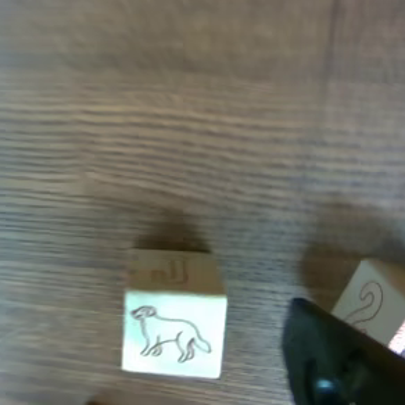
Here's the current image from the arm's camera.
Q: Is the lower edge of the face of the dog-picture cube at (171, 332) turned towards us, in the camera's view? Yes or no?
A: no
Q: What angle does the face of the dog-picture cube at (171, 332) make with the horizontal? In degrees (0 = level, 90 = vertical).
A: 1°
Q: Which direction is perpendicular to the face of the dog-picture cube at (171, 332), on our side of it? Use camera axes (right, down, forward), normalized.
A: x=0.10, y=0.34, z=-0.94
